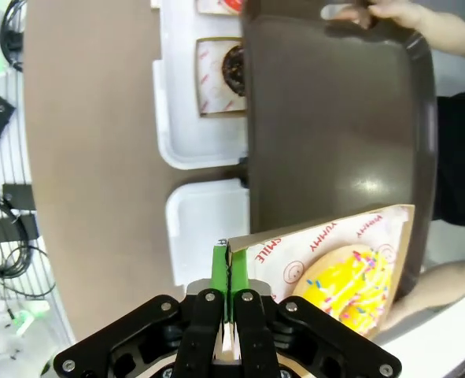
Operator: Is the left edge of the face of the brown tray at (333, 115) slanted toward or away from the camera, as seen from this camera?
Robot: toward the camera
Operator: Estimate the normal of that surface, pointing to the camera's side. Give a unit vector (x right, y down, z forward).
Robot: (0.27, 0.15, -0.95)
